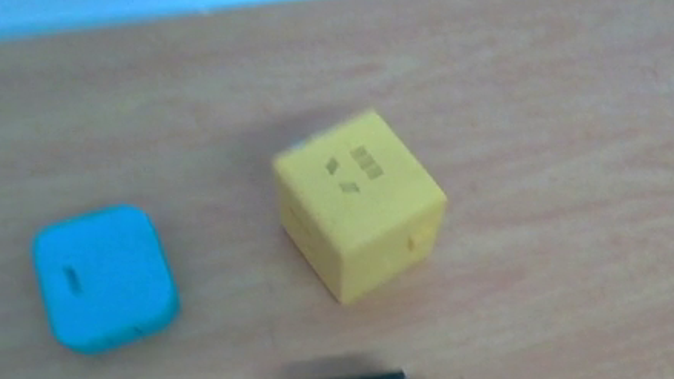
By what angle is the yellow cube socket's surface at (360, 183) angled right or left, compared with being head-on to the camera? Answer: 3° right
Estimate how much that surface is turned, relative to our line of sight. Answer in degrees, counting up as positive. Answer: 33
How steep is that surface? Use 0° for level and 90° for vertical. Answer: 1°
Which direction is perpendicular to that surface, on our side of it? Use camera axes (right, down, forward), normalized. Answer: x=0.01, y=-0.53, z=-0.85
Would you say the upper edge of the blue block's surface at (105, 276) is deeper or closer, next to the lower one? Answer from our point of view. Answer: deeper
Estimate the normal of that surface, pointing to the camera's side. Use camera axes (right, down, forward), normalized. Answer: x=0.03, y=-0.53, z=-0.85
